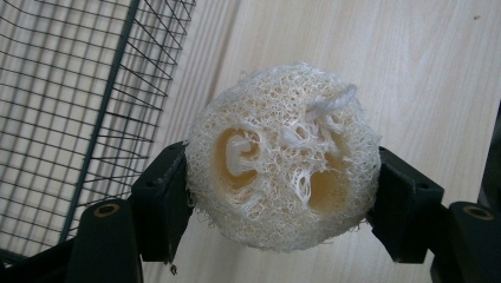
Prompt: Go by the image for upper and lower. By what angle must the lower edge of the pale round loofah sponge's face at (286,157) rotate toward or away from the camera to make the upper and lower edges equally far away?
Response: turn it 7° toward the camera

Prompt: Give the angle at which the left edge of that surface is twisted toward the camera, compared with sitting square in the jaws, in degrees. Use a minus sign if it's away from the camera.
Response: 1

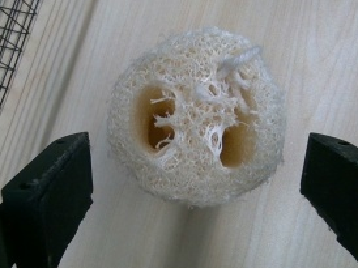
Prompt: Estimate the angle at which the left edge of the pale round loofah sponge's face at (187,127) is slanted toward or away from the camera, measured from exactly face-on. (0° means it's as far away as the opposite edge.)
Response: 6° away

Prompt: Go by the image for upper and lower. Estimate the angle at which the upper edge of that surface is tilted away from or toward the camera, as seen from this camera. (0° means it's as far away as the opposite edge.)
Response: 5° toward

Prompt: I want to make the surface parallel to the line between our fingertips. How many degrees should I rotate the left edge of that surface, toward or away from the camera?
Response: turn it 9° toward the camera

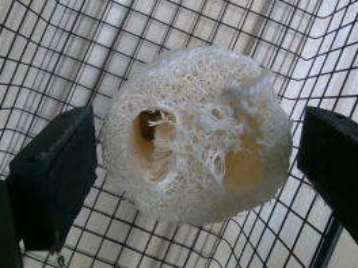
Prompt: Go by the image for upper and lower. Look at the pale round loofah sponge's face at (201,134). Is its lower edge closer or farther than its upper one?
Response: farther

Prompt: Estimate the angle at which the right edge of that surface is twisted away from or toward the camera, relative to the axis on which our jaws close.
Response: 5° toward

